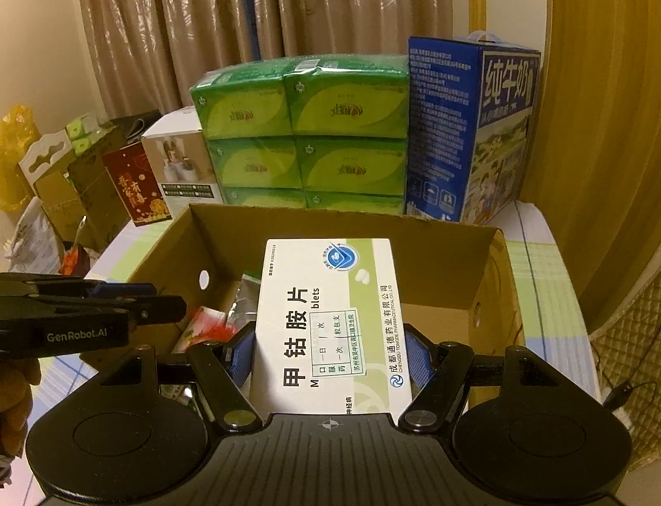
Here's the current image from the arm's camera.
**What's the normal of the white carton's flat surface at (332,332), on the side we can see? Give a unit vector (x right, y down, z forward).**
(-0.02, -0.60, -0.80)

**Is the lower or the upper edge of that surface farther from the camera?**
the upper edge

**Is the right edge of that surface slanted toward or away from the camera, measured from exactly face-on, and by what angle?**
toward the camera by 1°

